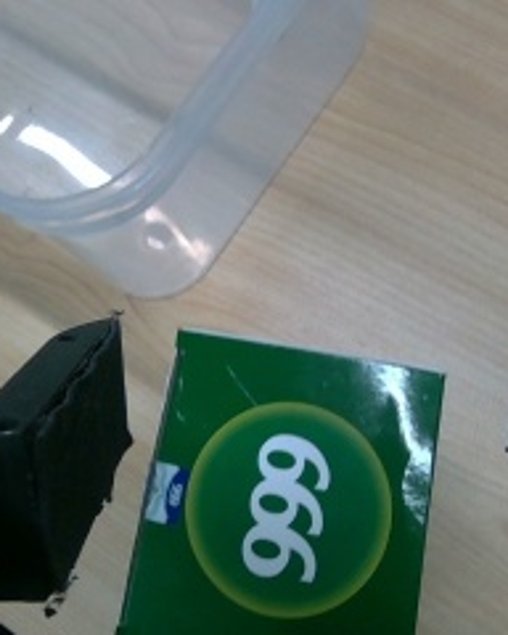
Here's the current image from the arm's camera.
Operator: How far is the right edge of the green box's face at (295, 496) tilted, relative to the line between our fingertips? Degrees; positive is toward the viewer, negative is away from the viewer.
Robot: 3
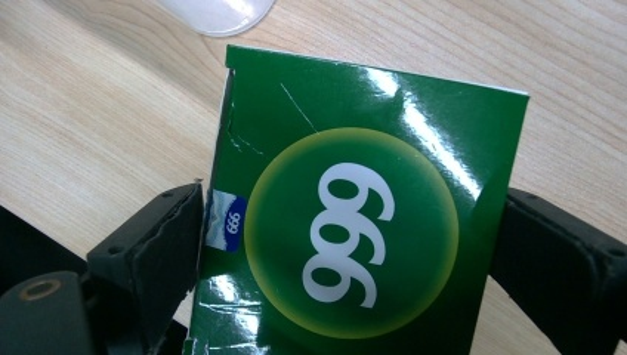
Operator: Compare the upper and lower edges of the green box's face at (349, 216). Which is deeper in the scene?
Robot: lower
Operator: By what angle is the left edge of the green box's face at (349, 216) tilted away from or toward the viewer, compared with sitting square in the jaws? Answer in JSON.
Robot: {"direction": "away", "degrees": 4}
